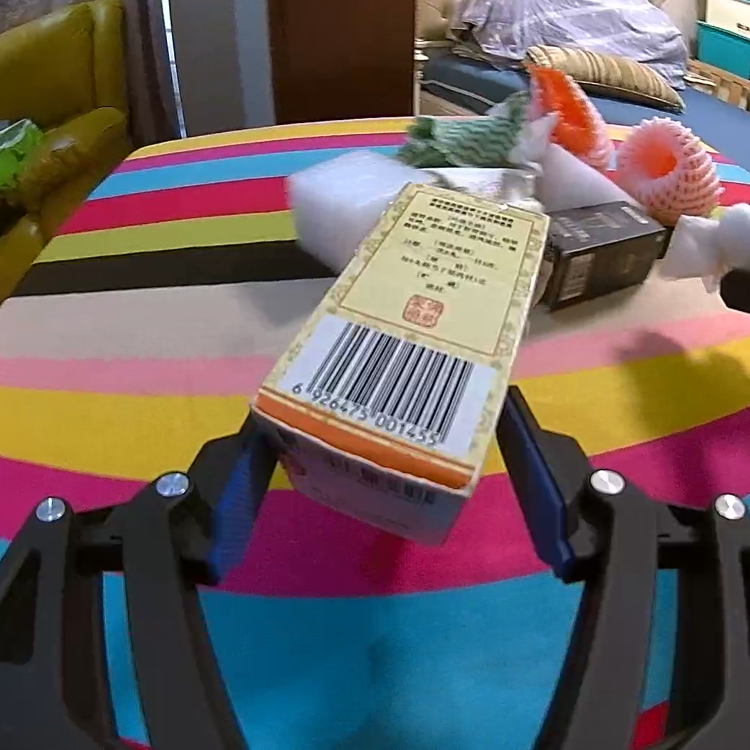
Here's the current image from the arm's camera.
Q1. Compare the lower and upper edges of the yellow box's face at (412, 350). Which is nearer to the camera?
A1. the lower edge

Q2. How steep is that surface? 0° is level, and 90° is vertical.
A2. 6°

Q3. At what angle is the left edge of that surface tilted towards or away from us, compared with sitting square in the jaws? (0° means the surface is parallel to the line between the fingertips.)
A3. away from us by 2°

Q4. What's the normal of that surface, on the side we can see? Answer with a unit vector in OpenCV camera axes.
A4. [-0.04, -0.58, -0.82]

